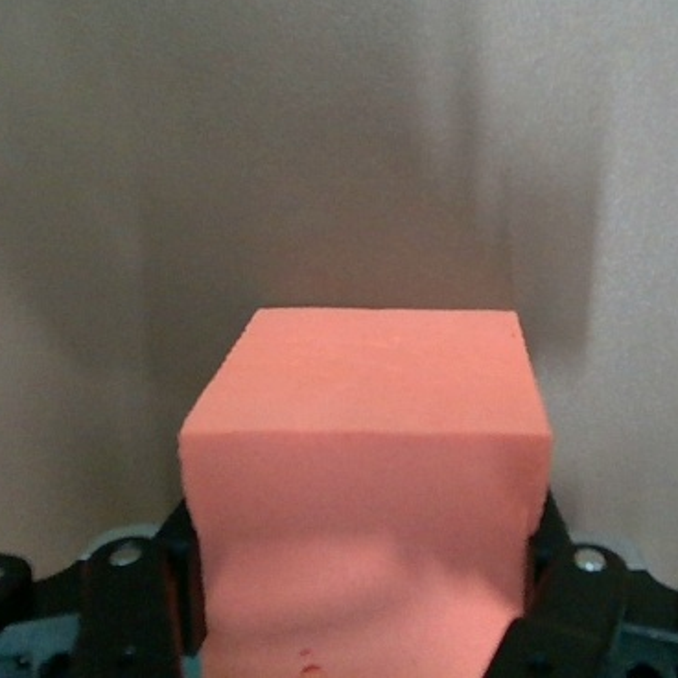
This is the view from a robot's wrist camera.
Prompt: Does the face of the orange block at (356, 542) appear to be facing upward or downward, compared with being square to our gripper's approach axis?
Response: Down

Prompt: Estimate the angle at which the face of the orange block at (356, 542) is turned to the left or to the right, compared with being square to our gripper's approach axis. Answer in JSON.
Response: {"direction": "none", "degrees": 0}

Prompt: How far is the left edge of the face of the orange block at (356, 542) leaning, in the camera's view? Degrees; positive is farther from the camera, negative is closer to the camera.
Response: 6

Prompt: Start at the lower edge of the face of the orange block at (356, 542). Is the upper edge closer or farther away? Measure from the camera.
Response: Closer

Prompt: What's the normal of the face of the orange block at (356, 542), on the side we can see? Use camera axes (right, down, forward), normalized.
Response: [-0.11, 0.37, -0.92]

